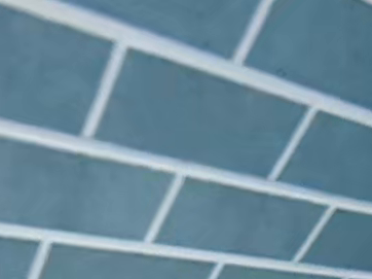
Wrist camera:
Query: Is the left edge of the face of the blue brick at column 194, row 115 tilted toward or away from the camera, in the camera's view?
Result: Toward
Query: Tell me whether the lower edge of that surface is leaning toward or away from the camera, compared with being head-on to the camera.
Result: Away
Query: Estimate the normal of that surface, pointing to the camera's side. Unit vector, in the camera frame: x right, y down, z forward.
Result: (0.49, 0.55, -0.68)
